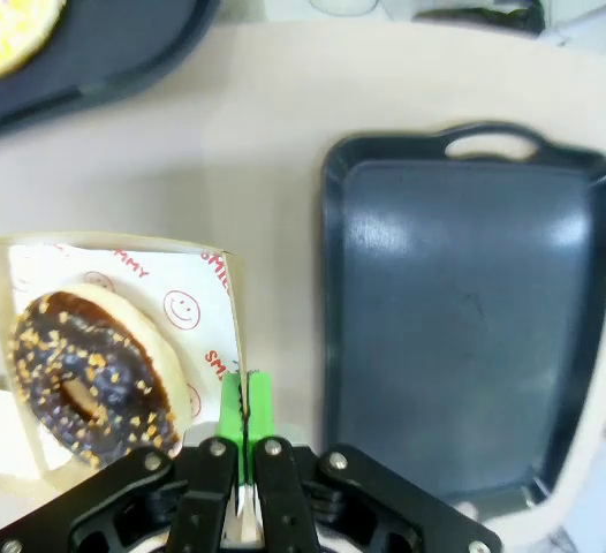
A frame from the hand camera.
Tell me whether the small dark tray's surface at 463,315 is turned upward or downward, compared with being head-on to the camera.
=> down
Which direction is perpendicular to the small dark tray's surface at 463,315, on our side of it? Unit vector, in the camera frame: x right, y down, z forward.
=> (0.07, 0.24, -0.97)
